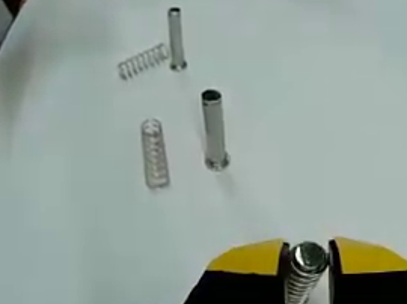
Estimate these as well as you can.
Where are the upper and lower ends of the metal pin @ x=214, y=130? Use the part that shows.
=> x=211, y=89 and x=218, y=170
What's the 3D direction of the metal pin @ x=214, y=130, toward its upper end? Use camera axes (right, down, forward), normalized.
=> [-0.09, -0.65, -0.76]
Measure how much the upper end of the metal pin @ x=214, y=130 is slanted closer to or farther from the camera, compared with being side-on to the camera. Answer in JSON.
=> {"direction": "closer", "degrees": 47}
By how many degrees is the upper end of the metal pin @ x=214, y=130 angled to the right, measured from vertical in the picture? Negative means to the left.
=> -5
